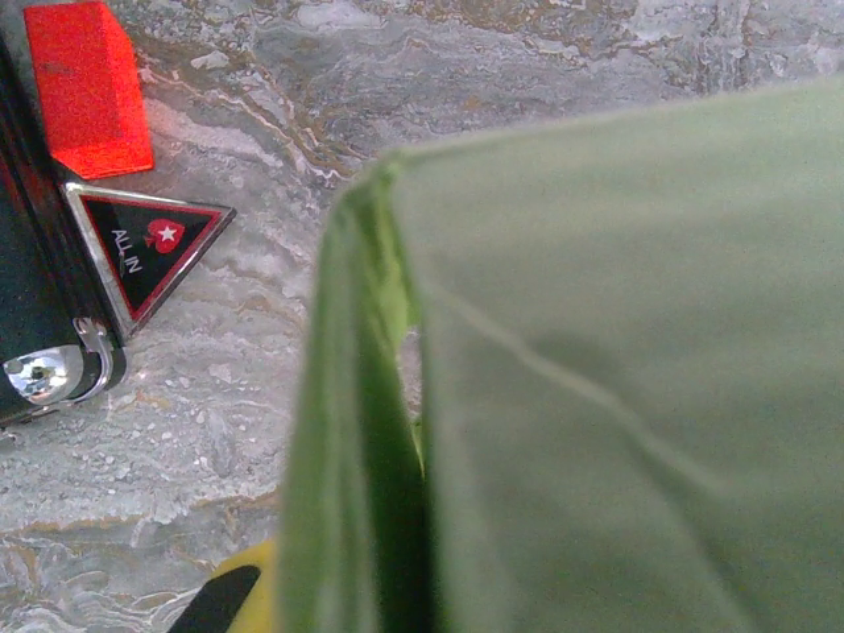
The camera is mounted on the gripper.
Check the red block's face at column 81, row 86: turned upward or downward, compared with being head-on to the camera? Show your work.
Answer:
Normal (right, down, forward): x=0.17, y=-0.08, z=-0.98
Result: up
